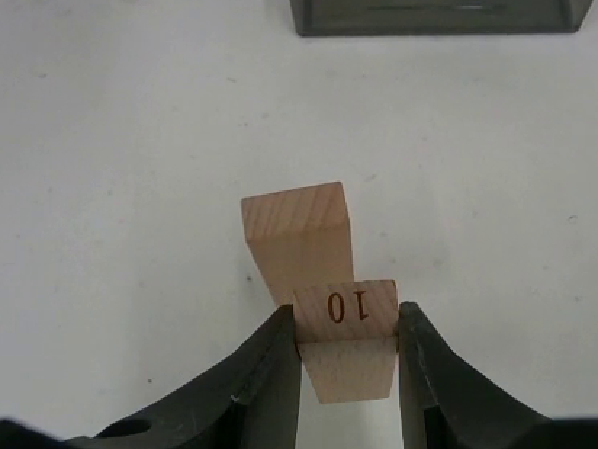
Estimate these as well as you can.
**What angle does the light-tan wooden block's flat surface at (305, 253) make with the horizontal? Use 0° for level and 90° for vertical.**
88 degrees.

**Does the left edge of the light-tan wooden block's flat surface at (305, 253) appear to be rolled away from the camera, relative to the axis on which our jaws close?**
No.

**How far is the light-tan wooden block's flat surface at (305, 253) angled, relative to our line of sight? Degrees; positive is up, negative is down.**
-64

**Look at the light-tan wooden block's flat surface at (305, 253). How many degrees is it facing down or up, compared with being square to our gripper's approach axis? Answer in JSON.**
{"direction": "down", "degrees": 14}

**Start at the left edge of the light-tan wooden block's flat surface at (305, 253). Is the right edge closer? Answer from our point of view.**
No.

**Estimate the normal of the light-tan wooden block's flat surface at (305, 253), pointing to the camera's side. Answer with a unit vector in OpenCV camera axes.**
x=0.13, y=0.86, z=-0.49

